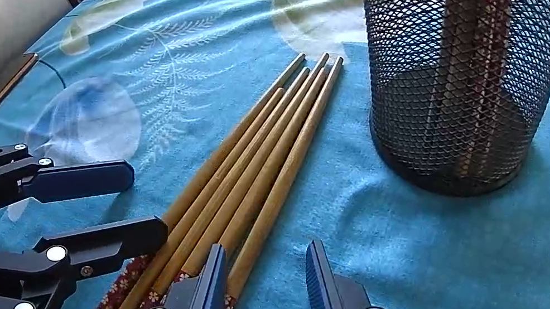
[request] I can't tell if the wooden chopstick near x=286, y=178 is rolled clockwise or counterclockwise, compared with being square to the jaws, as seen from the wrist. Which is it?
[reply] Clockwise
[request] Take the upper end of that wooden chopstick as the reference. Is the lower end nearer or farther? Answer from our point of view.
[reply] Nearer
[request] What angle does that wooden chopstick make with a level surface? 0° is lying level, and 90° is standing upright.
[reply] 0 degrees
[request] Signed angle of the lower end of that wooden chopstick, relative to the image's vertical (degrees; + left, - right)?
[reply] 25
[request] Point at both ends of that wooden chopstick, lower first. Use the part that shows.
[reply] x=228, y=297 and x=342, y=58
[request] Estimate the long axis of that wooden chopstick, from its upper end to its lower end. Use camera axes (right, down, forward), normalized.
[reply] [-0.40, 0.77, -0.50]
